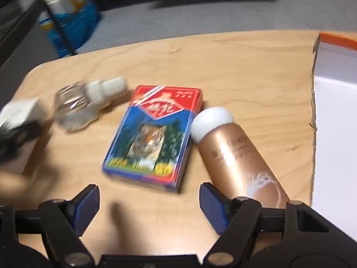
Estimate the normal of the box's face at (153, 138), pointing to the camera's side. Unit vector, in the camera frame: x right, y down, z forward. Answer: (-0.15, -0.56, -0.81)
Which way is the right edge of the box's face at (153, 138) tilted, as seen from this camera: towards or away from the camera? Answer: Towards
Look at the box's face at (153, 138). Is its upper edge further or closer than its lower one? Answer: Further
